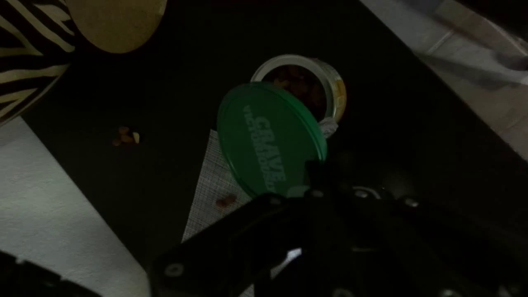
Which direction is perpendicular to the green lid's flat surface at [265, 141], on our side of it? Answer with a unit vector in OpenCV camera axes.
(-0.57, 0.34, -0.75)
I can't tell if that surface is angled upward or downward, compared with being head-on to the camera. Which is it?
down
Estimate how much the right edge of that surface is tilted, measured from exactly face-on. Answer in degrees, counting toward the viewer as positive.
37
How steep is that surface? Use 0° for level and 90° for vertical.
14 degrees
